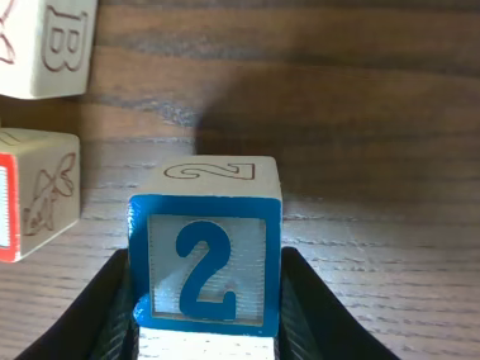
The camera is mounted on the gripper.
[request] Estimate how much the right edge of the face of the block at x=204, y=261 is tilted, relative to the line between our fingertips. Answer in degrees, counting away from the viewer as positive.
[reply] -7
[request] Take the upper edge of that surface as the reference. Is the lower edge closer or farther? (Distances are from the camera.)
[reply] farther
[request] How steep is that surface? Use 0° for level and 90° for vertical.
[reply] 8 degrees
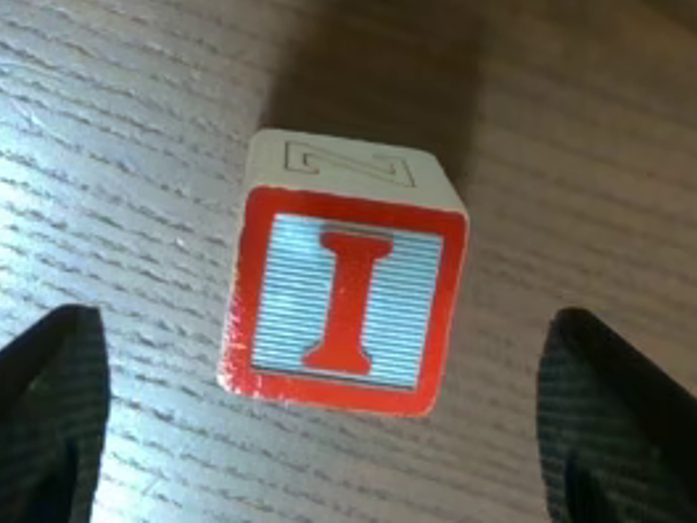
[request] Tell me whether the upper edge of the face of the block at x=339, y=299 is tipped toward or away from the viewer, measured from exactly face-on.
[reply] toward
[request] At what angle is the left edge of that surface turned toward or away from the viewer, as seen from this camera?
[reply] 4 degrees toward
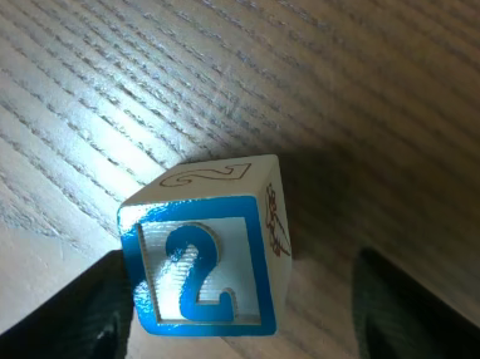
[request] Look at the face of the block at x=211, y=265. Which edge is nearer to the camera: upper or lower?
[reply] upper
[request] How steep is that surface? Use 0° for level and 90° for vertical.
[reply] 1 degree
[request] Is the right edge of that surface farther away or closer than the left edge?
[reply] closer
